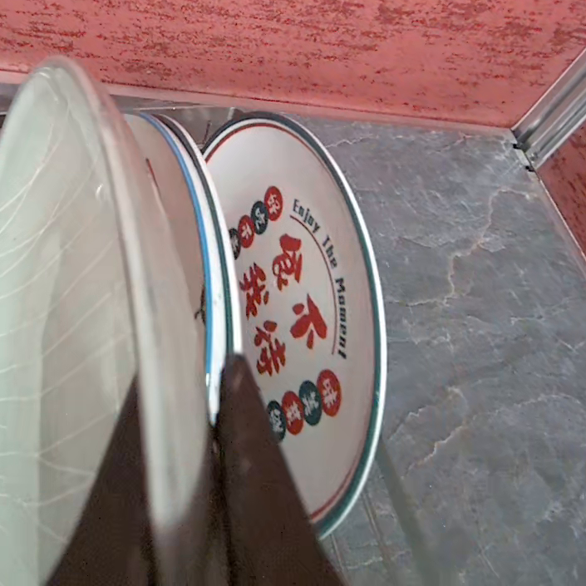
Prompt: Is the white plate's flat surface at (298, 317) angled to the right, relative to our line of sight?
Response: No

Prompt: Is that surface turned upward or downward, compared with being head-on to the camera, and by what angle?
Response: 5° downward

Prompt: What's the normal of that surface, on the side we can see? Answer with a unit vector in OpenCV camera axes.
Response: [-0.80, 0.03, -0.60]

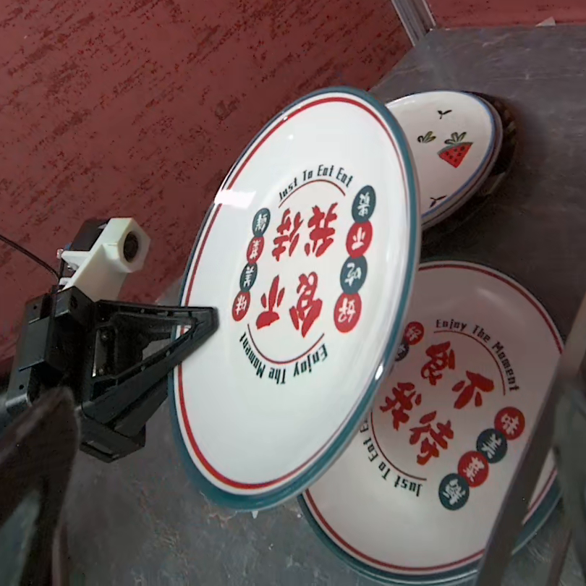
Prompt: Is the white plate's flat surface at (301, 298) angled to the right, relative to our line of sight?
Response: No

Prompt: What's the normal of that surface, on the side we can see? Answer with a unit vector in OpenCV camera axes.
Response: [-0.78, -0.25, -0.57]

